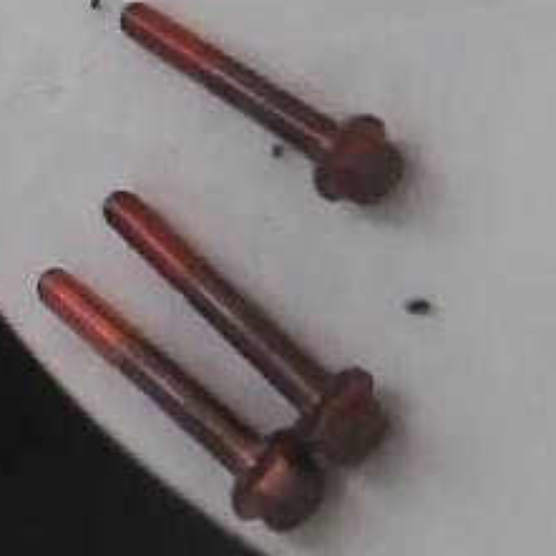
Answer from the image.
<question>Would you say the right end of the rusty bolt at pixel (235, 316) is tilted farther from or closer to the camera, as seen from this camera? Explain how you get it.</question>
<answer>Ends: right (375, 449); left (110, 196)
Axis, left to right (right, down, forward): (0.68, 0.61, -0.40)
Result: Closer</answer>
